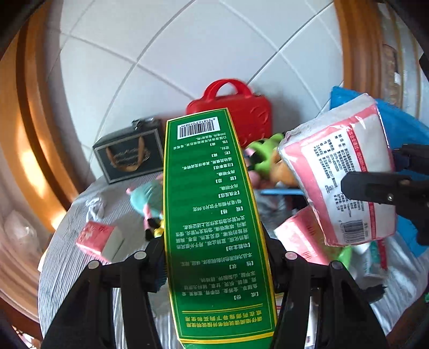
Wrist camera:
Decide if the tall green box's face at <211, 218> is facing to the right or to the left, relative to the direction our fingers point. left
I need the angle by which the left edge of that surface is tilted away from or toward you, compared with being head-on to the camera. 7 deg away
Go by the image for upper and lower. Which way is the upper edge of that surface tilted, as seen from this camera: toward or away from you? away
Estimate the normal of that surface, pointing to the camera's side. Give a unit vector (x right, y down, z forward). x=-0.11, y=-0.44, z=-0.89
